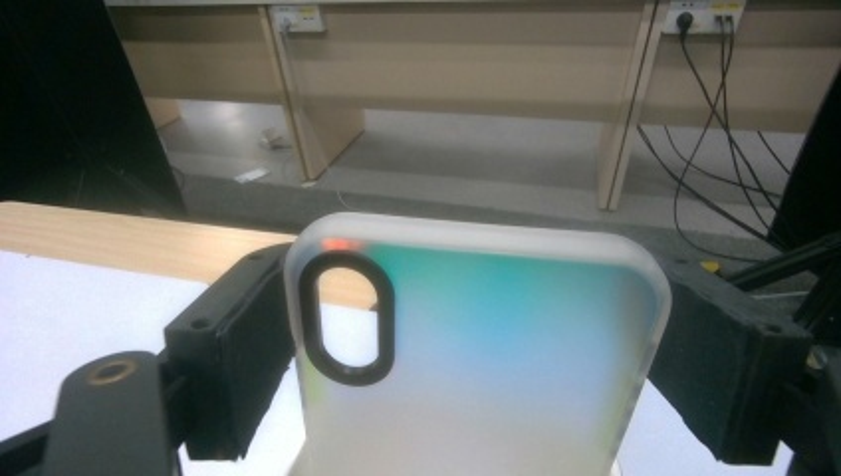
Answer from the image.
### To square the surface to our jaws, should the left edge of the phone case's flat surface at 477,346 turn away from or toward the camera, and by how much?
turn it 5° toward the camera

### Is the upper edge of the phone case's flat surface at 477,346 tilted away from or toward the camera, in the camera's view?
toward the camera

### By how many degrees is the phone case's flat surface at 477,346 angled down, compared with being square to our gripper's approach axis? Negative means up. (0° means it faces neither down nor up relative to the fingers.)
6

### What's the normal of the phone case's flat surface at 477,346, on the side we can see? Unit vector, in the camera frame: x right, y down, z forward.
[-0.08, 0.41, -0.91]

